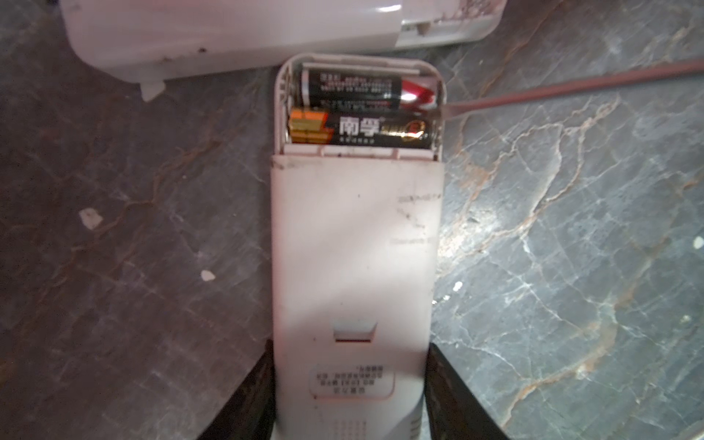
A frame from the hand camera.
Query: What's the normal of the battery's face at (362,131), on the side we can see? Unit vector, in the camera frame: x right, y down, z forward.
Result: x=0.05, y=0.09, z=-0.99
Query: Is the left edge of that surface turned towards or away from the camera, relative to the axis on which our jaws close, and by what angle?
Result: towards the camera by 2°
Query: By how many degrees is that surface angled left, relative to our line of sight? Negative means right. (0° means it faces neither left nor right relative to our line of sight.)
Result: -5
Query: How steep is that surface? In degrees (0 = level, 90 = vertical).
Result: 4°
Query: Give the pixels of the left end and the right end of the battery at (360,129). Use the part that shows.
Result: (288,124) and (434,134)
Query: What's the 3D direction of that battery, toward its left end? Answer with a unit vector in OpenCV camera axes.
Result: x=-1.00, y=-0.05, z=-0.06
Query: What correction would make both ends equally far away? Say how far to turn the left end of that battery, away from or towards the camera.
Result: turn it away from the camera by 4°
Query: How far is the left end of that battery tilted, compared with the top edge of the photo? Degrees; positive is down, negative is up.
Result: -4
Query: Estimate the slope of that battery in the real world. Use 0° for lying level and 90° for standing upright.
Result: 1°
